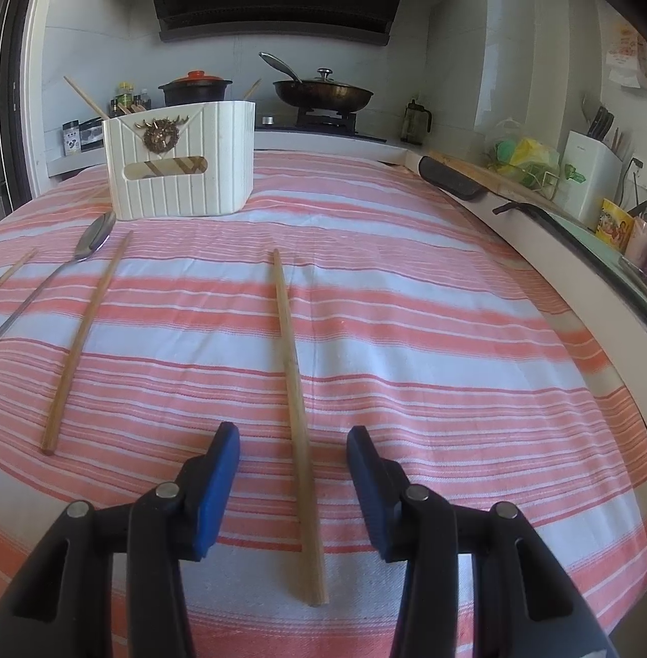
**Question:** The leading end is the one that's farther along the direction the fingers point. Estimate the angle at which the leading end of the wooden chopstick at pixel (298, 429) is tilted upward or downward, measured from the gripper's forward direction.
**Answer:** up by 29°

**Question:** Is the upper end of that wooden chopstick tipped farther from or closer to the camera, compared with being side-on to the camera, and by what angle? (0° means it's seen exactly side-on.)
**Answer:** farther by 46°

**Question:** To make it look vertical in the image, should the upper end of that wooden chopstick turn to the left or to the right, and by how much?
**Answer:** turn it right by 7°

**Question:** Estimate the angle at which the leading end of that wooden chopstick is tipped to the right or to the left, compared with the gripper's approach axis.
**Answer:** left by 6°

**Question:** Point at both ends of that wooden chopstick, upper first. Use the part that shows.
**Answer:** (277, 249) and (319, 605)

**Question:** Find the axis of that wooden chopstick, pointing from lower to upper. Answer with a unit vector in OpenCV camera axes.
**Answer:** x=-0.16, y=-0.64, z=0.75

